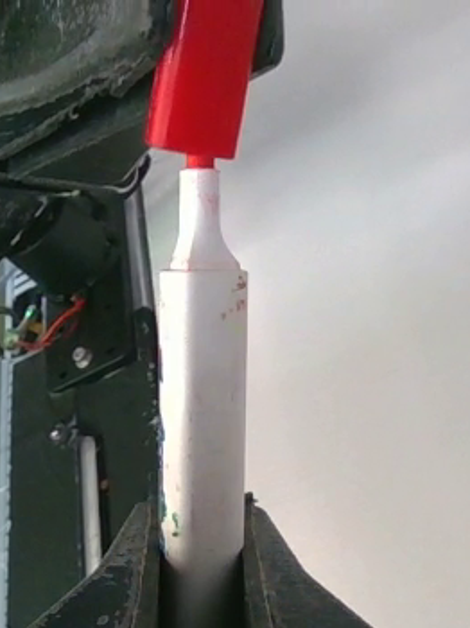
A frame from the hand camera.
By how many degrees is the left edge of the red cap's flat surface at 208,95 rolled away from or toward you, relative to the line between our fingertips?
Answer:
20° toward
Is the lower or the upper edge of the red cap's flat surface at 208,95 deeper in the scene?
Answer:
lower
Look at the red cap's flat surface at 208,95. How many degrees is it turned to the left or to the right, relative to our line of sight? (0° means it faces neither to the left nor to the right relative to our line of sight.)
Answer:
20° right
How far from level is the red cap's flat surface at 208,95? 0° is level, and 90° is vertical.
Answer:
79°
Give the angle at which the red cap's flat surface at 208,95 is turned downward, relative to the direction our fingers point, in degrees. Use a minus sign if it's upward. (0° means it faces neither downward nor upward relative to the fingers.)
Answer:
-16
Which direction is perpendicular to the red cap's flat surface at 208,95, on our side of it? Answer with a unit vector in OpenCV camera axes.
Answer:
[0.37, 0.42, -0.83]
